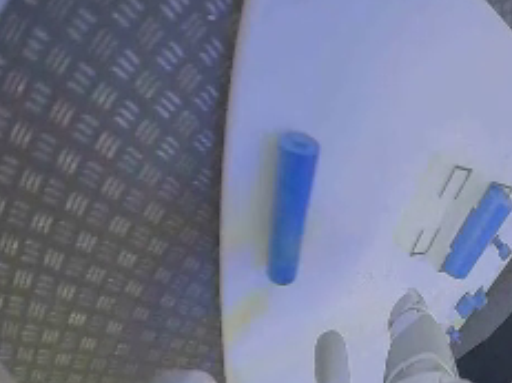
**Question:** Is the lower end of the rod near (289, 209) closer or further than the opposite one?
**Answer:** further

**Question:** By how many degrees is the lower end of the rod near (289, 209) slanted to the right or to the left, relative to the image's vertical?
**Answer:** 9 degrees to the left

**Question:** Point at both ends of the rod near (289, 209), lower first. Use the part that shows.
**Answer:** (280, 284) and (303, 133)

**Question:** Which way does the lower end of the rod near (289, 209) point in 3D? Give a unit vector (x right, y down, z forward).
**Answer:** x=-0.09, y=0.90, z=0.42

